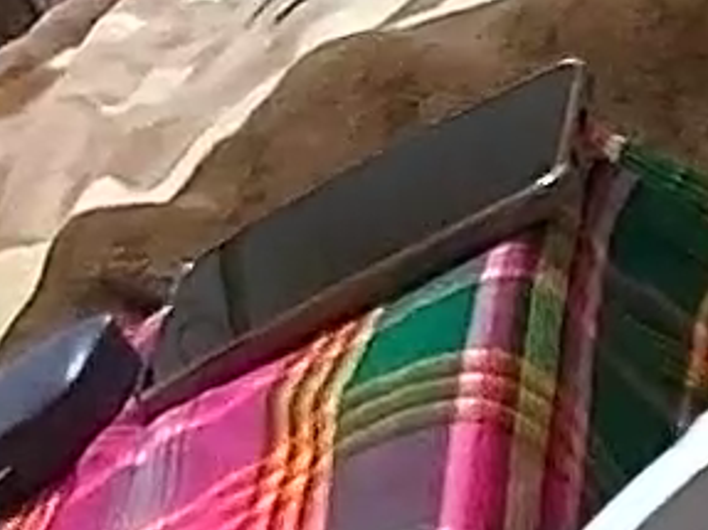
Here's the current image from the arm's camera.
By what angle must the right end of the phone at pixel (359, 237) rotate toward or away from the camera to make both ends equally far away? Turn it 25 degrees away from the camera
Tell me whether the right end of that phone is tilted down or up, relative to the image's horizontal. Up
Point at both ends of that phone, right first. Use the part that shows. (604, 113) and (123, 376)
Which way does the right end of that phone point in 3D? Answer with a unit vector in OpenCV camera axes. [0.82, -0.40, -0.42]
